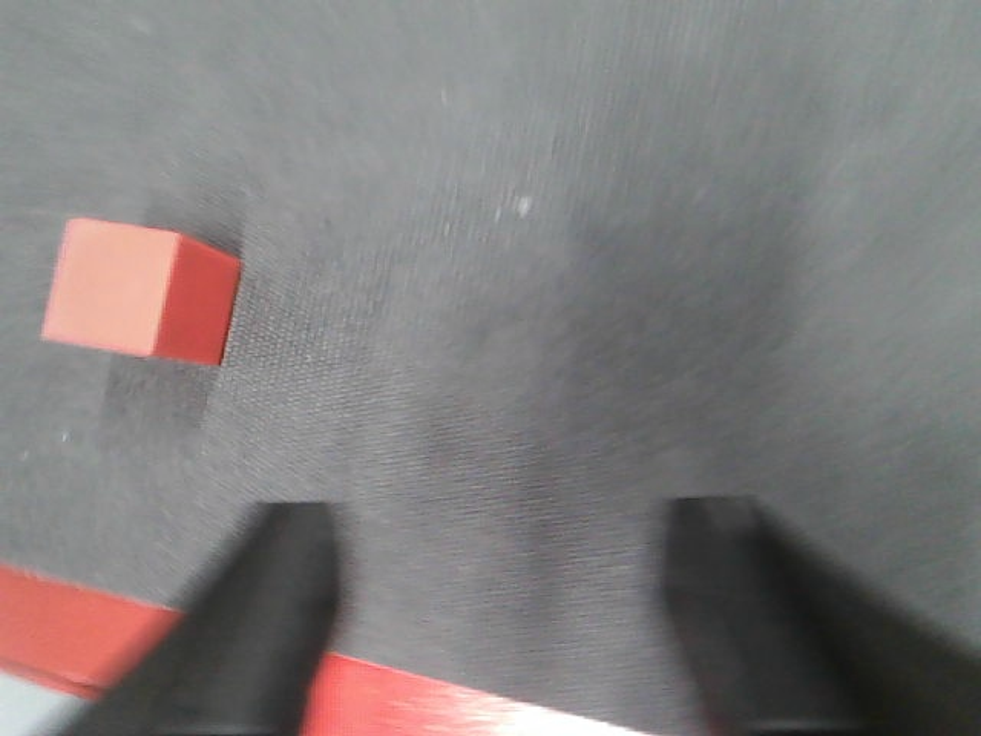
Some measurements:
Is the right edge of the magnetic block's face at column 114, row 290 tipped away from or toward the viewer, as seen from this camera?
Toward the viewer
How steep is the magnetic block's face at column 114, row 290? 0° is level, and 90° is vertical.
2°
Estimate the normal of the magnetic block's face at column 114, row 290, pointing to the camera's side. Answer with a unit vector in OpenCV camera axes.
[-0.17, -0.08, -0.98]
